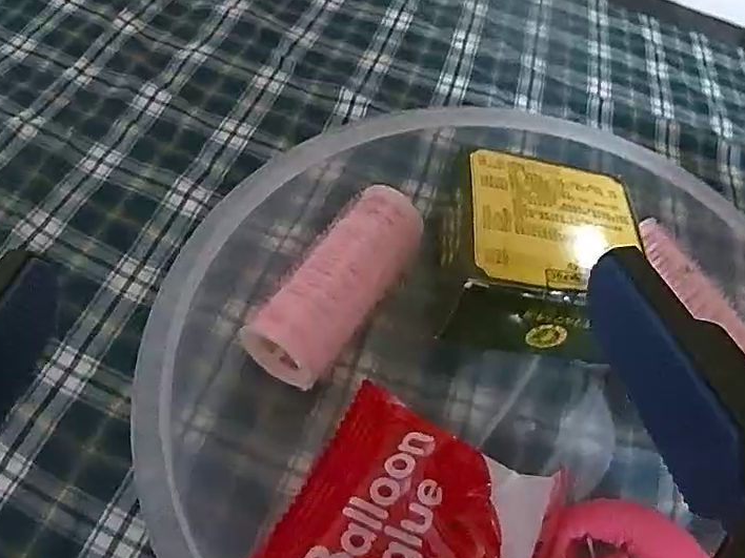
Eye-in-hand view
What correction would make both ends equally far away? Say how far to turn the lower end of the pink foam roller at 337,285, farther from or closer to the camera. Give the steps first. Ends: lower 268,372; upper 405,196
Axis, upper to lower (right, down, forward): [-0.49, 0.68, -0.54]
Result: Turn it 32° farther from the camera.
